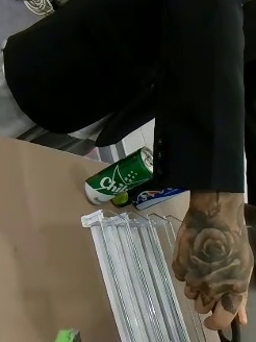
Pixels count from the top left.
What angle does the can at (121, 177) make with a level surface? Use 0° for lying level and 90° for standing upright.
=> 87°
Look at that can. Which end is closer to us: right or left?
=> Right
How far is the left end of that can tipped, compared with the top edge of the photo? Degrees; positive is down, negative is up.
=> 29
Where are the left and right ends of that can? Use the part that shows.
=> (87, 196) and (155, 159)
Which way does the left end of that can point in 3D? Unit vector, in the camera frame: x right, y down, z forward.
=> [-0.78, 0.42, 0.46]
